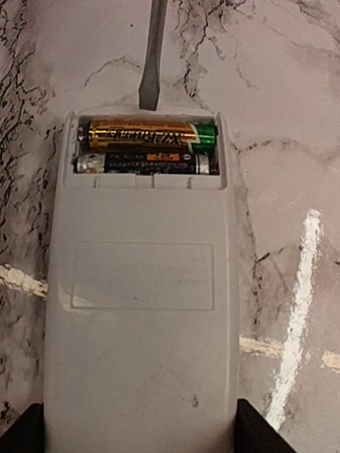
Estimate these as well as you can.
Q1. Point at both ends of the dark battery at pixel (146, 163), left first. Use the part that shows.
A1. (74, 163) and (218, 165)

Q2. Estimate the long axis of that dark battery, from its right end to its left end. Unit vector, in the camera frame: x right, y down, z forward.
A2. x=-1.00, y=-0.02, z=-0.05

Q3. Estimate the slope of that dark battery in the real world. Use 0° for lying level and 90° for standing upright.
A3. 1 degree

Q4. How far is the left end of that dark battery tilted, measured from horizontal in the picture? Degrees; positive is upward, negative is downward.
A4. 1

